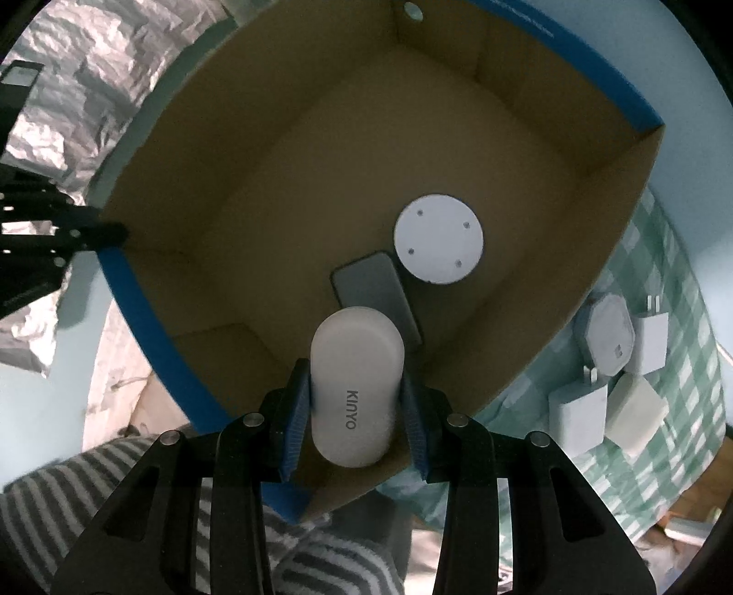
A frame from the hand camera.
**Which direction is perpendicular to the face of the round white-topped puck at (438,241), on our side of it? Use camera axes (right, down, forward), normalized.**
(-0.16, 0.05, -0.99)

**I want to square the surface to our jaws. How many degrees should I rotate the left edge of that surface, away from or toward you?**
Turn it toward me by 11 degrees

